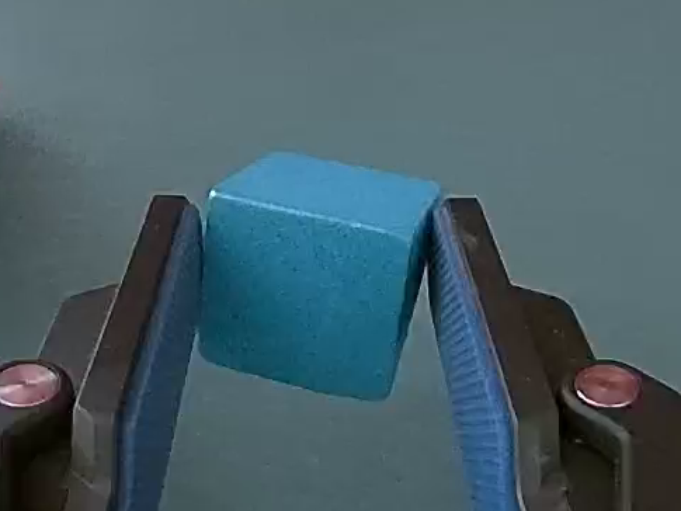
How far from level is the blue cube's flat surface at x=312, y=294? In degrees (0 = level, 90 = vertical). 57°
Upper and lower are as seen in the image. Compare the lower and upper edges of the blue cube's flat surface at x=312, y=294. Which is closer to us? upper
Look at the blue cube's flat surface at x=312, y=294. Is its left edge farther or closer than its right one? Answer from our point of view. farther
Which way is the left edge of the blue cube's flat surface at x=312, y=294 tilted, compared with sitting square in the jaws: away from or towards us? away
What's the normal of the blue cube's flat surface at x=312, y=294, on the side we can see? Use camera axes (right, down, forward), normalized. x=-0.24, y=0.42, z=-0.87
